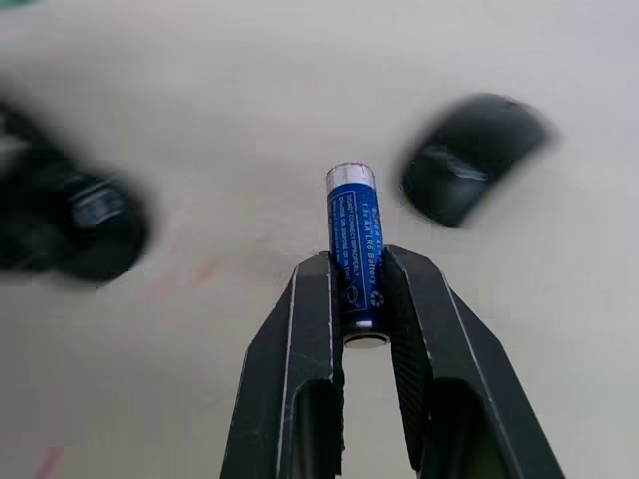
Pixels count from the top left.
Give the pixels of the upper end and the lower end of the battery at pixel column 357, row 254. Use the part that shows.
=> column 349, row 162 and column 365, row 347
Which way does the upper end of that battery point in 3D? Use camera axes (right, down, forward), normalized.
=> [-0.02, -0.82, 0.57]
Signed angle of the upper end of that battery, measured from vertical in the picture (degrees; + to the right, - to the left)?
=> -5
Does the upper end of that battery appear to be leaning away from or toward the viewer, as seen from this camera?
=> away
